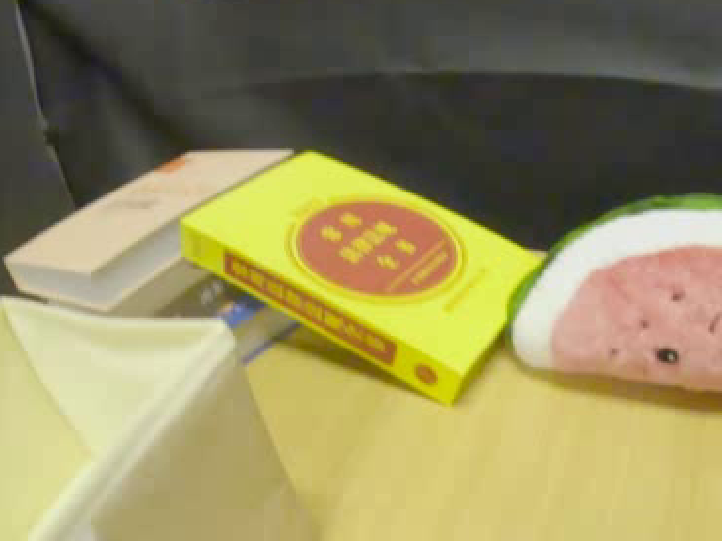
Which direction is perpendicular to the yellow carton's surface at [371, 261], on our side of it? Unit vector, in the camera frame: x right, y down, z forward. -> x=0.14, y=-0.76, z=-0.64
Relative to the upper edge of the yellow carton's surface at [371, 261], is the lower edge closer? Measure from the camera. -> yes
